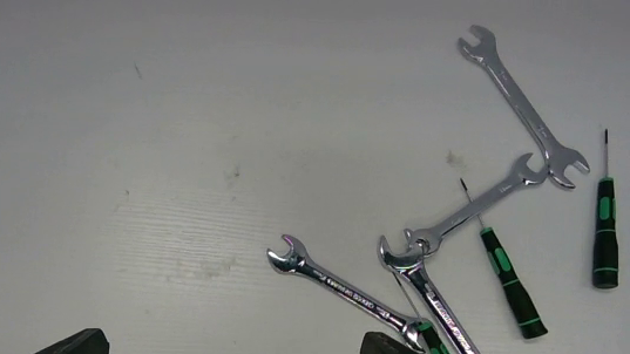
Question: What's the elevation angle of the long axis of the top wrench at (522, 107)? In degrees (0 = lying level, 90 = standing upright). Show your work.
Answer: Ends: upper (466, 30); lower (577, 185)
Axis, lower to upper (right, down, forward): x=-0.52, y=-0.81, z=0.26
Up: x=0.14, y=-0.38, z=-0.91
Result: 0 degrees

